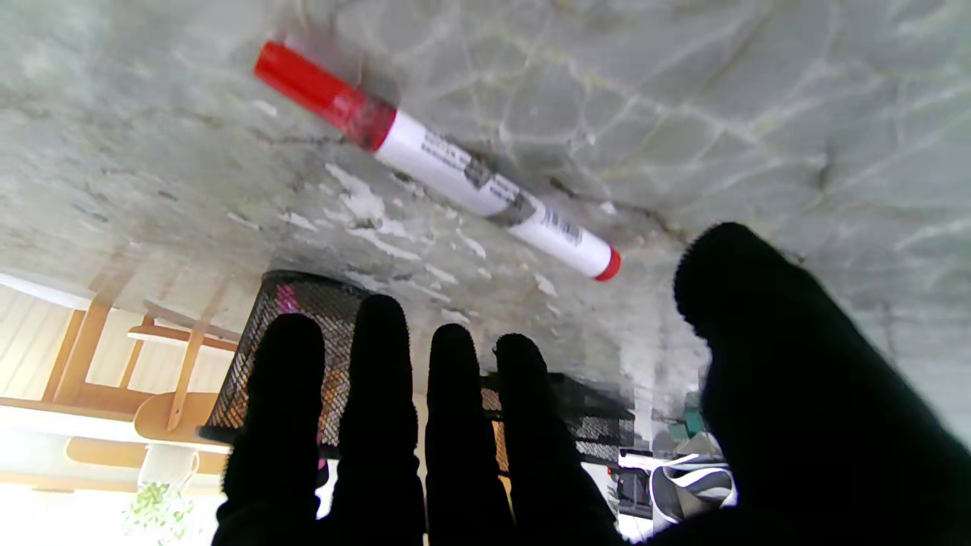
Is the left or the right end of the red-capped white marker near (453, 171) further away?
the right end
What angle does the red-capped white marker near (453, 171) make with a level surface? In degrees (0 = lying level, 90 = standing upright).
2°
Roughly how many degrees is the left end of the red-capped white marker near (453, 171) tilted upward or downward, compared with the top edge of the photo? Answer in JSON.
{"direction": "up", "degrees": 33}
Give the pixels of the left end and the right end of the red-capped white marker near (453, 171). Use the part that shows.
(262, 49) and (615, 275)
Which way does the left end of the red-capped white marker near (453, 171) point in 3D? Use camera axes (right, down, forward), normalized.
[-0.77, -0.40, -0.50]
